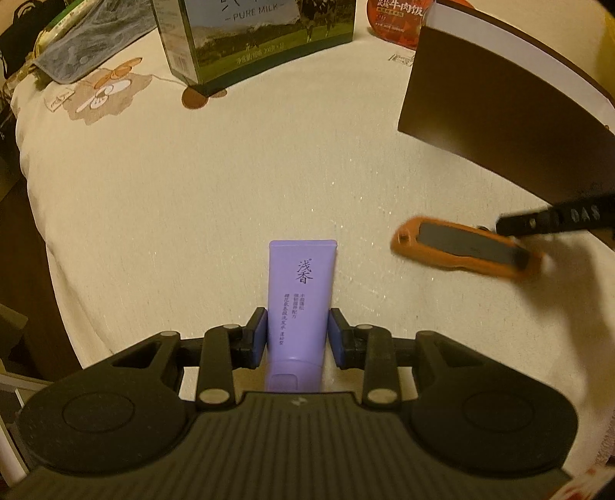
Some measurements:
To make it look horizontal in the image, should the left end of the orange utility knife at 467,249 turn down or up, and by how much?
Turn it down by 13°
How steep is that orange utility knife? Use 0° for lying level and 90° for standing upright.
1°
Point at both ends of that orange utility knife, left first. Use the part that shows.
392,232 and 540,267
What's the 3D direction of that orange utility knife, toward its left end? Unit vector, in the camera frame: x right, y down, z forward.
x=-0.97, y=-0.20, z=0.11
